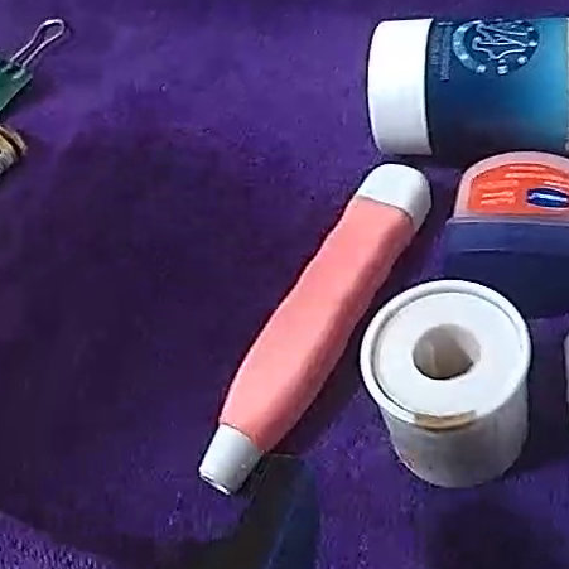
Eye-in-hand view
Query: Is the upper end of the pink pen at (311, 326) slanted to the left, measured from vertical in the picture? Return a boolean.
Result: False
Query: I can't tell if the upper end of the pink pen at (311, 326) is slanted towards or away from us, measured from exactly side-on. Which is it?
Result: Away.
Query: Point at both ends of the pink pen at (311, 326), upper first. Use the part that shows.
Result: (416, 169) and (211, 484)
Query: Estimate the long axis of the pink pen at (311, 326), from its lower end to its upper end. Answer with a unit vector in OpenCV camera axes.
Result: [0.53, -0.76, 0.37]
